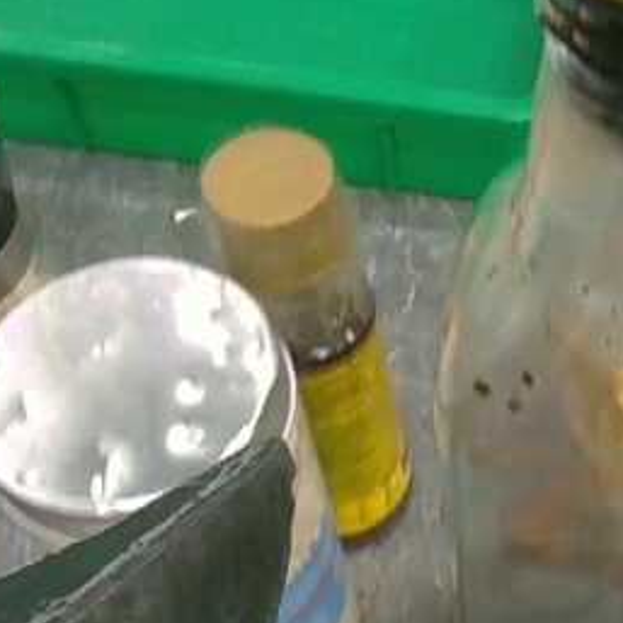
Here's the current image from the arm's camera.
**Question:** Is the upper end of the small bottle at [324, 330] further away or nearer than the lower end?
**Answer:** nearer

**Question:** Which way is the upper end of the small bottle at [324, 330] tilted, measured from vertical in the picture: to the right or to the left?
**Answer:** to the left

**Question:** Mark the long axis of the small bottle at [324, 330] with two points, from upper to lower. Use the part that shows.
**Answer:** [258, 128] and [389, 526]

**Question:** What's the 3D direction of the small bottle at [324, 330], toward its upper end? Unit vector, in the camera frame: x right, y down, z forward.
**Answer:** (-0.20, -0.63, -0.75)

